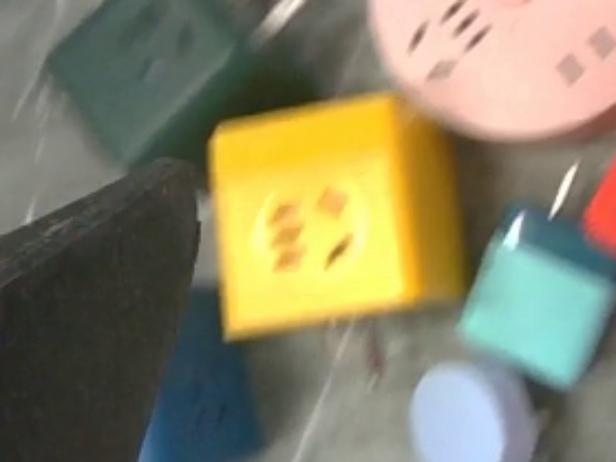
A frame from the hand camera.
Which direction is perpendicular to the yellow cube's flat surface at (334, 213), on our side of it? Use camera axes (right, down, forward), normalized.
(-0.43, -0.05, -0.90)
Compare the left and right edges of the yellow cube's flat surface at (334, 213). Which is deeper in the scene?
The left edge
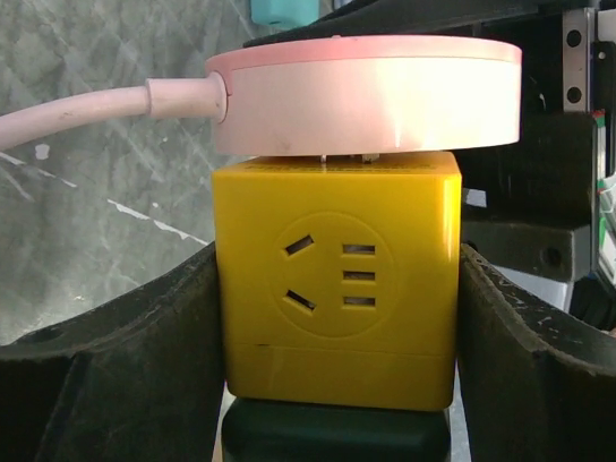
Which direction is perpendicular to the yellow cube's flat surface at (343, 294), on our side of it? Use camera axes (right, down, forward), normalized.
(-0.19, 0.23, -0.96)
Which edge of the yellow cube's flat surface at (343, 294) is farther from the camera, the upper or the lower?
The lower edge
